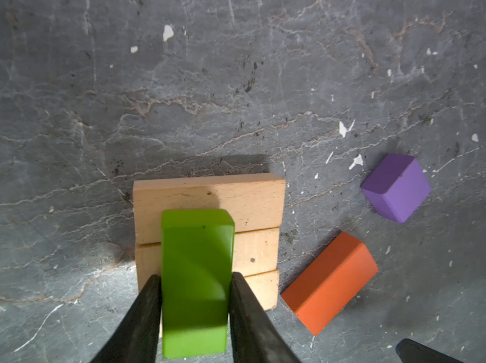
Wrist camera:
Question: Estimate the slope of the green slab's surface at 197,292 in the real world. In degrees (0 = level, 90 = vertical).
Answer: 8°.

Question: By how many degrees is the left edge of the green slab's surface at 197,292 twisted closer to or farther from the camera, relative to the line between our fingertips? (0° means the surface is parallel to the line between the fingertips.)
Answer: Closer by 5°.

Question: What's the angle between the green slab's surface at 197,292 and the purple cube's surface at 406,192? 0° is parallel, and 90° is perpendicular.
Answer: 8°.

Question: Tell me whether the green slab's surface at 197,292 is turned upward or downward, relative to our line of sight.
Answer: Down.

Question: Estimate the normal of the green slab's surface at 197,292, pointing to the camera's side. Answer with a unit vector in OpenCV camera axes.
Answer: x=0.31, y=0.28, z=-0.91

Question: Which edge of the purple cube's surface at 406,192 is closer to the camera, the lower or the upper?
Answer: Upper.

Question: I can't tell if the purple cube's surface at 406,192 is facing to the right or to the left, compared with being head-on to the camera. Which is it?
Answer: Right.

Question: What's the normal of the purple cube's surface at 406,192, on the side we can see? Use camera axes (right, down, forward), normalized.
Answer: x=0.44, y=0.26, z=-0.86

